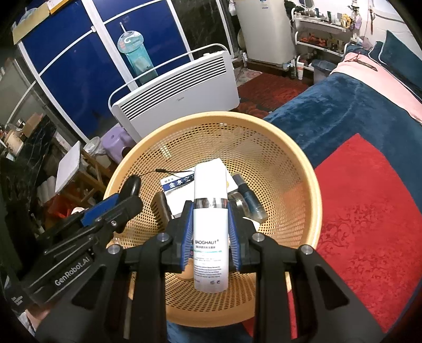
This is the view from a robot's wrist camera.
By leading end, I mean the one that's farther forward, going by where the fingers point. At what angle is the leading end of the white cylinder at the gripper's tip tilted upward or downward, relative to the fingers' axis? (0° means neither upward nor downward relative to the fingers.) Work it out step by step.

Ends: upper (209, 159); lower (210, 292)
Axis, lower to upper (right, down, forward): [-0.01, -0.96, 0.29]
Fingers: [-0.02, -0.27, 0.96]
Result: up by 57°

